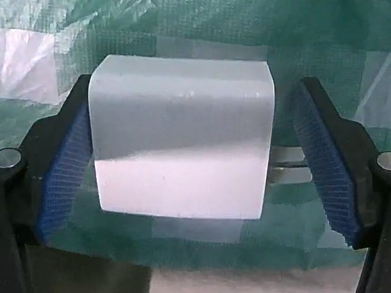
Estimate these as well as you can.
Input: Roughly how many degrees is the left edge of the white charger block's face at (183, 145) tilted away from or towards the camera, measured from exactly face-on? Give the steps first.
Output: Normal (right, down, forward): [-0.02, 0.53, -0.84]
Result: Away from the camera by 3°.
